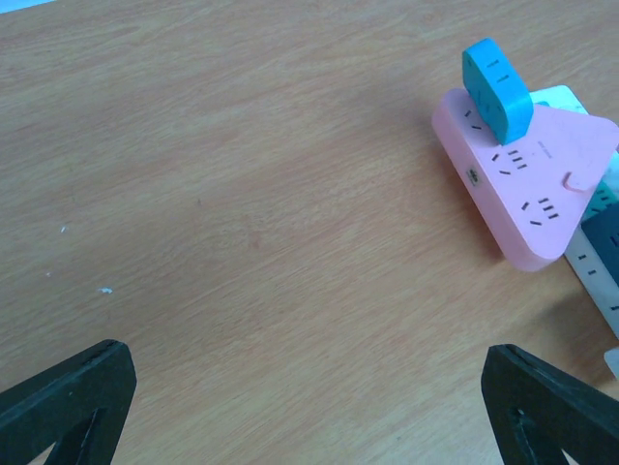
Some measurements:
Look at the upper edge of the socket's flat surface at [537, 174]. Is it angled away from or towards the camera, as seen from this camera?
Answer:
Away
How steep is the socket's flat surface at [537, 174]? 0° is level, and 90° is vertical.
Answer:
7 deg
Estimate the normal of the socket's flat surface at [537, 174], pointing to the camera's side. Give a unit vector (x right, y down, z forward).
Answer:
x=-0.02, y=-0.34, z=-0.94
